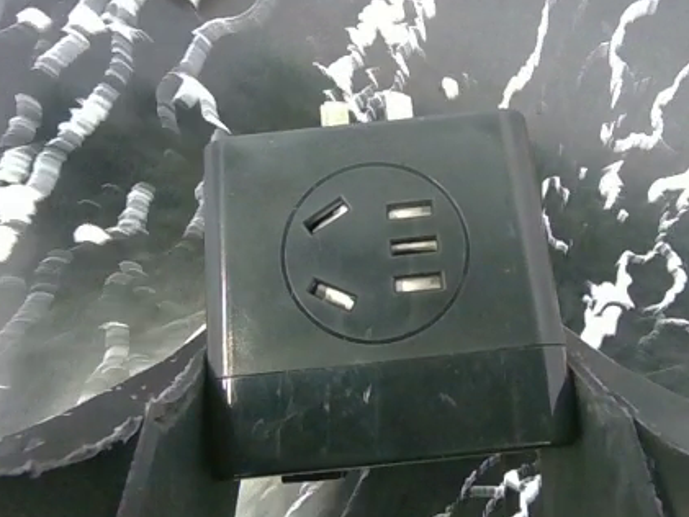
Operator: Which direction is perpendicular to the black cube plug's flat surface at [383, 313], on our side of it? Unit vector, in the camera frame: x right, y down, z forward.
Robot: x=-0.12, y=-0.26, z=-0.96
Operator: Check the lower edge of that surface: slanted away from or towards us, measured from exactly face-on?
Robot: Towards us.
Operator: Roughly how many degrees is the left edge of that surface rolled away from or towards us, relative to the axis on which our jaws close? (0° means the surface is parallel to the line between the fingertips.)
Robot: Away from us by 2 deg.
